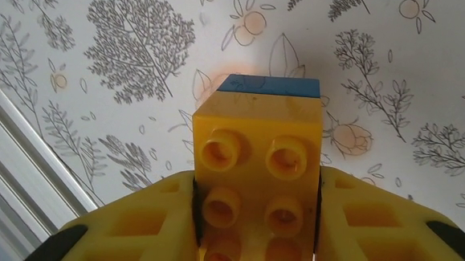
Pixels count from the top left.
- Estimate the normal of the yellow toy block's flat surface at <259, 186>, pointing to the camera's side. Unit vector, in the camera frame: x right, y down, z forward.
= x=-0.19, y=0.33, z=-0.92
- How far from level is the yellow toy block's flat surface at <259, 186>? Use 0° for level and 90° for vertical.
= 7 degrees
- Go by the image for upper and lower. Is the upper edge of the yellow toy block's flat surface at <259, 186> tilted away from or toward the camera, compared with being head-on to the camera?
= Toward
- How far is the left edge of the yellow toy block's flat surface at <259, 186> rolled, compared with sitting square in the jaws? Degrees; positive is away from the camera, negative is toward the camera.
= 8
